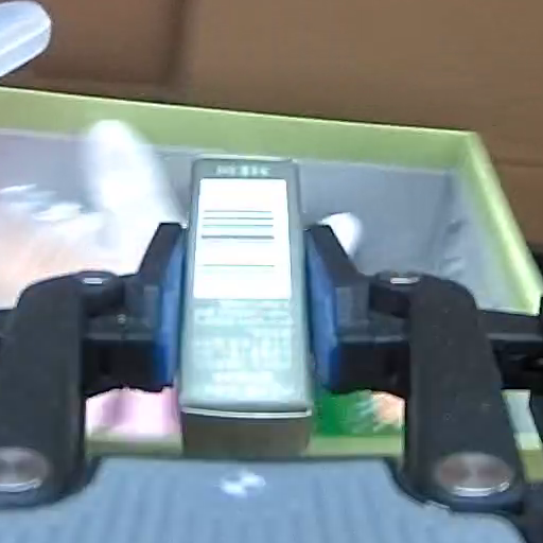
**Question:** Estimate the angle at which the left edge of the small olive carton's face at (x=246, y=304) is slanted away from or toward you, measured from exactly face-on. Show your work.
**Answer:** Normal (right, down, forward): x=0.00, y=-0.75, z=-0.66
Result: 1° away.

